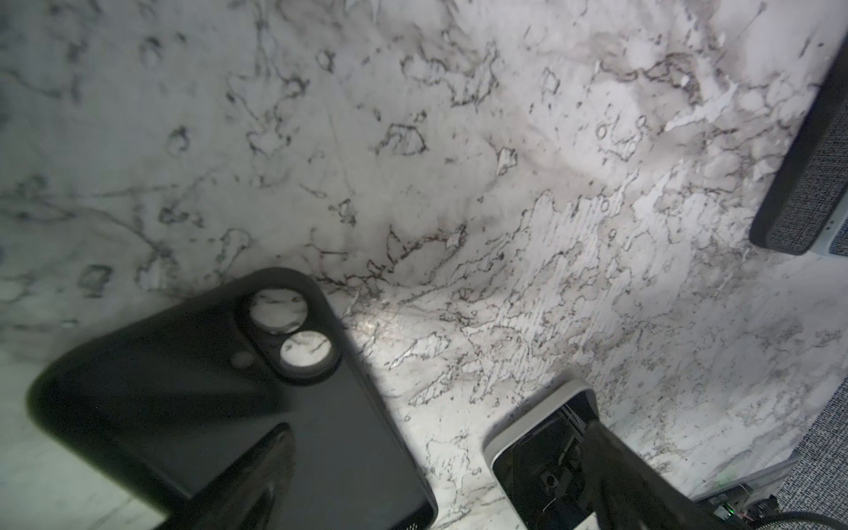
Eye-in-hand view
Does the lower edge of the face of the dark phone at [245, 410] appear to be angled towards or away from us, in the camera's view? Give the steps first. Normal (right, down, forward): [0.34, 0.35, -0.87]
Result: Away
